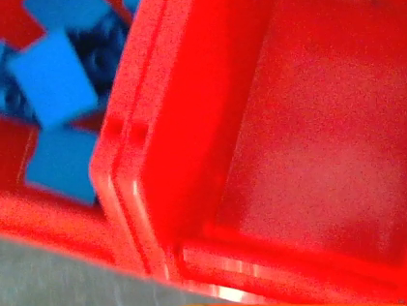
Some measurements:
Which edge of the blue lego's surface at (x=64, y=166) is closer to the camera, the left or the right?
right

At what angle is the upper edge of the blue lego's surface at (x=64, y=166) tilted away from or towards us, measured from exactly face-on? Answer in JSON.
{"direction": "away", "degrees": 13}

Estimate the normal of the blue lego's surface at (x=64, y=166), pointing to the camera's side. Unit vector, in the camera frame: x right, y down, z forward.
[-0.37, -0.21, -0.90]

